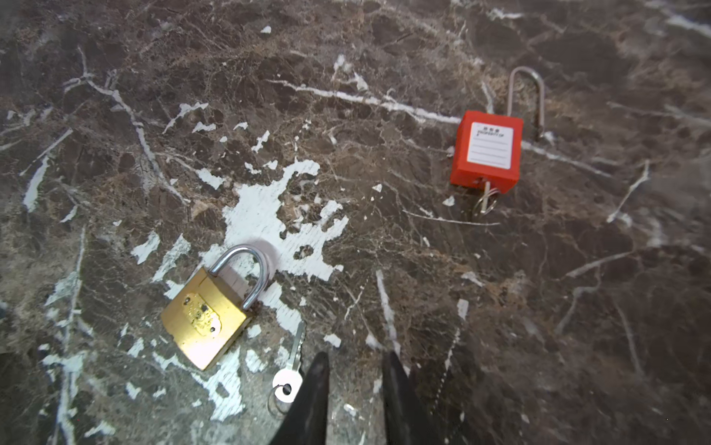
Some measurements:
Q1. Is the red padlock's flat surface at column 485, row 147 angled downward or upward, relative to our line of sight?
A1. upward

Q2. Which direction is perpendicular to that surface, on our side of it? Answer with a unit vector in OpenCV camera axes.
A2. (-0.09, -0.31, -0.95)

